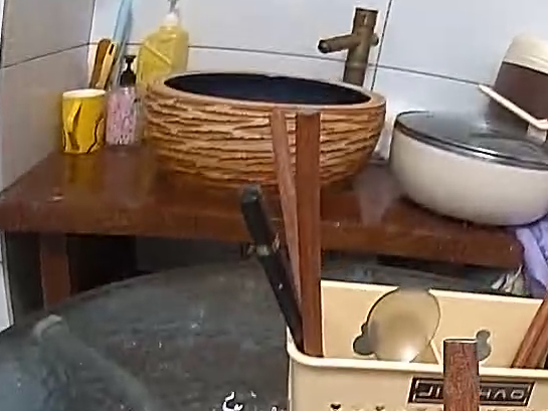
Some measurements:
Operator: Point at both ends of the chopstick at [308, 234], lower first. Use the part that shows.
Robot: [313, 356] and [307, 113]
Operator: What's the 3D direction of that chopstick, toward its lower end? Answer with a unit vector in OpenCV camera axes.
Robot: x=0.06, y=0.90, z=0.43
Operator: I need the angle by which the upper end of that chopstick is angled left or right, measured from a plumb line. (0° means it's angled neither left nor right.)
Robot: 8° left
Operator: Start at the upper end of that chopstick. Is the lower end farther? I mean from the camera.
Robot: Yes
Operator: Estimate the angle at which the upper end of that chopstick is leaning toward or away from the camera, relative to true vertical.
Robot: 8° toward
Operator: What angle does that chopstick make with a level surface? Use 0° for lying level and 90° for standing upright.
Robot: 79°
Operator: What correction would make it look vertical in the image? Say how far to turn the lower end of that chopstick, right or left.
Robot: Turn it 1° left
